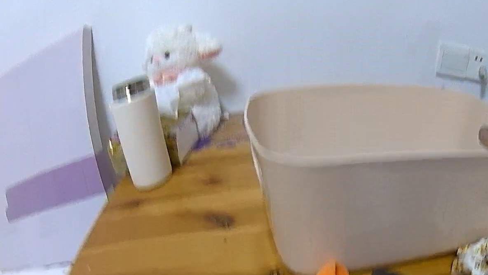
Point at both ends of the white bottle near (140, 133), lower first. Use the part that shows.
(153, 187) and (131, 79)
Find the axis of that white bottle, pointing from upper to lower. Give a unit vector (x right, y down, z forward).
(0.09, 0.93, 0.35)
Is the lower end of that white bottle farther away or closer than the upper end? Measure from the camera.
farther away
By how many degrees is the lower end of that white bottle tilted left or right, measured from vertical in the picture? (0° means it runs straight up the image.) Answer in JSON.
{"direction": "right", "degrees": 12}
